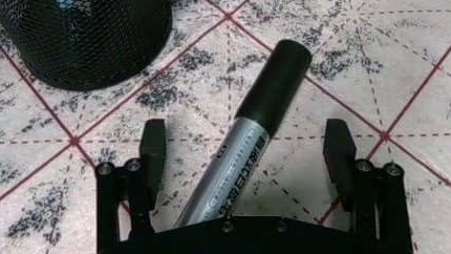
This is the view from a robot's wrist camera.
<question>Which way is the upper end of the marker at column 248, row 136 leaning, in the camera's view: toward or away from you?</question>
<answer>Away</answer>
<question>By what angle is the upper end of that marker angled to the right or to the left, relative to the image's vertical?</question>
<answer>Right by 29 degrees</answer>
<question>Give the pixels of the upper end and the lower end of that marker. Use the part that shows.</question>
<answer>column 299, row 44 and column 190, row 238</answer>
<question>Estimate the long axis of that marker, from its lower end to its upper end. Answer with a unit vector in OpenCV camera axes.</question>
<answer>x=0.50, y=-0.80, z=0.34</answer>
